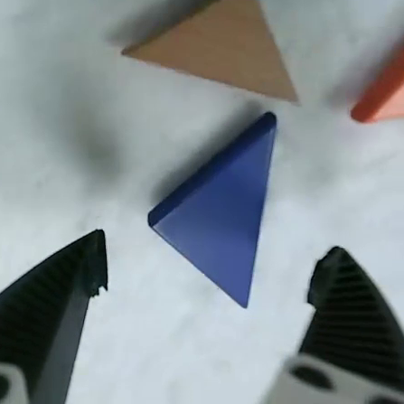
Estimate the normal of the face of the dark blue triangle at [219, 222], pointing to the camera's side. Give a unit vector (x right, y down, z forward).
x=0.21, y=0.46, z=-0.86
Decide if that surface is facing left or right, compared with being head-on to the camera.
right
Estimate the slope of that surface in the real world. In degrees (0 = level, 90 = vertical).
4°
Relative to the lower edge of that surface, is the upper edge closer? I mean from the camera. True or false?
true
